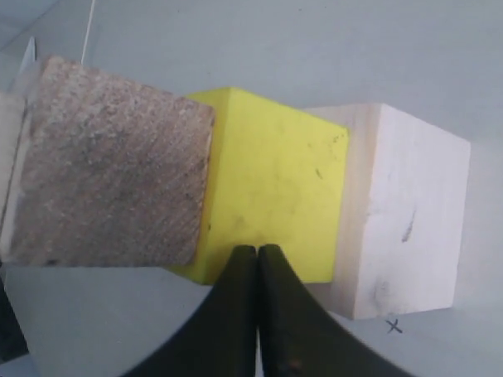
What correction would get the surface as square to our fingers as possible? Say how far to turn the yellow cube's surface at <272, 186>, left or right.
turn it left by 40°
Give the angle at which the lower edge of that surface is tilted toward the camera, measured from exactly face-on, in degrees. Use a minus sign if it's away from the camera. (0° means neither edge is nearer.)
-5
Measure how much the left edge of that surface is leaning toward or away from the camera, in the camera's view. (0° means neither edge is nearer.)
toward by 42°
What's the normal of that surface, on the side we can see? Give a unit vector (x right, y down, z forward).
(0.63, 0.06, -0.77)
